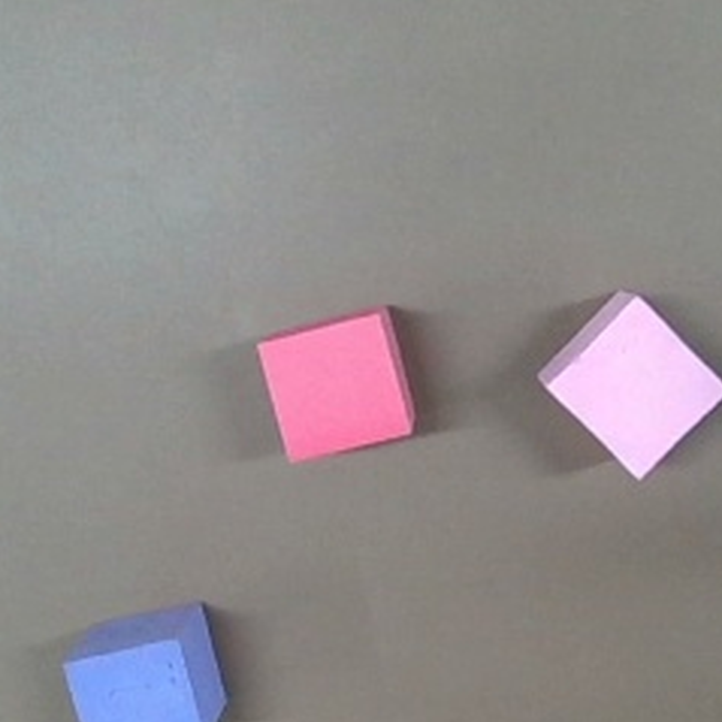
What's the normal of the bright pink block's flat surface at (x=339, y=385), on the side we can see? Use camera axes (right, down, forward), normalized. [-0.05, 0.11, -0.99]
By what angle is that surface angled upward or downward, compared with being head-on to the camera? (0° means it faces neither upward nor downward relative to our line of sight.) 8° down
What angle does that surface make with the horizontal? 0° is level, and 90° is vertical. 1°
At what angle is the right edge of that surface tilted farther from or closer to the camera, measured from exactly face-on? 4° closer
